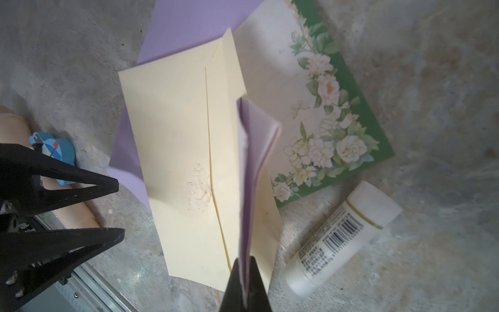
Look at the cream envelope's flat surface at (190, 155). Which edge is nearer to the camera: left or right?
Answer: right
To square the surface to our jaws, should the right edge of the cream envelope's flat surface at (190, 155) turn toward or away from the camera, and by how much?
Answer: turn it away from the camera by 25°
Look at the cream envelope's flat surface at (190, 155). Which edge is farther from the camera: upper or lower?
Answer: lower
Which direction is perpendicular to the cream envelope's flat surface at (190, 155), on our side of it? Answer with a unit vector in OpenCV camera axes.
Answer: (-0.38, 0.17, -0.91)
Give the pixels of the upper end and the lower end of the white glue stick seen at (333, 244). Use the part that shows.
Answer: (384, 193) and (285, 293)
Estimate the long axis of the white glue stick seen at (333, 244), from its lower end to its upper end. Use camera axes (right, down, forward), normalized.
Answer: (0.52, -0.81, -0.26)
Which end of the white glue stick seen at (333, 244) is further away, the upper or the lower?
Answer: lower
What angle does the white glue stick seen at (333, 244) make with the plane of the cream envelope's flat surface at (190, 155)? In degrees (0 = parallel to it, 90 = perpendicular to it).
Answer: 5°
